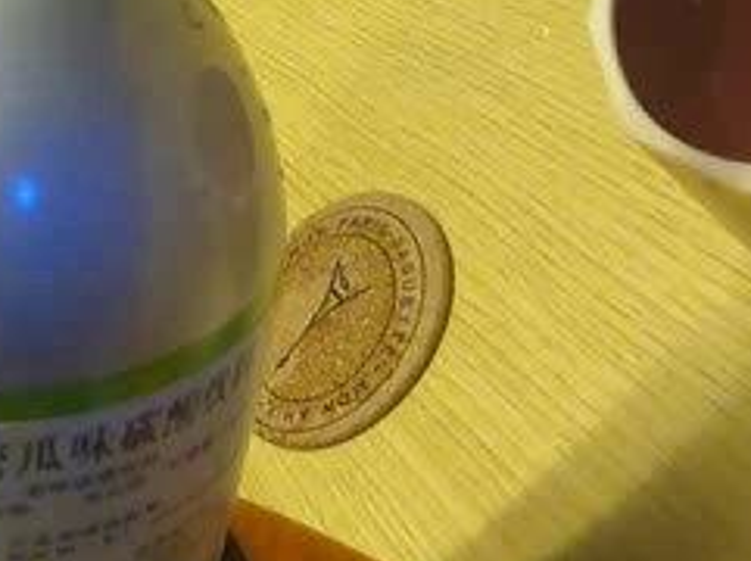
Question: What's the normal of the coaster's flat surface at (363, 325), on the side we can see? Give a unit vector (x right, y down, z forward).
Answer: [-0.62, -0.39, -0.68]

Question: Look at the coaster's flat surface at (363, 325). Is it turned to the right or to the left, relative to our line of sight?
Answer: left

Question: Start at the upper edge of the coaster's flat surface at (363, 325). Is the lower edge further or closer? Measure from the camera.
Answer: closer

